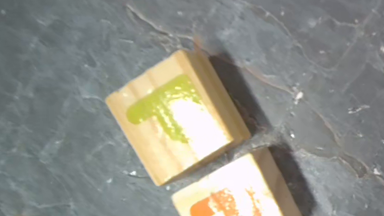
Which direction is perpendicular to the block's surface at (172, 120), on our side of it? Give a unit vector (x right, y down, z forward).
(-0.54, 0.00, -0.84)
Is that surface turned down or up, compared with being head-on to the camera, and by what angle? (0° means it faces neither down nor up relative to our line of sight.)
3 deg down.
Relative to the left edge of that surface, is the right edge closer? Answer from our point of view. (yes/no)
Yes.
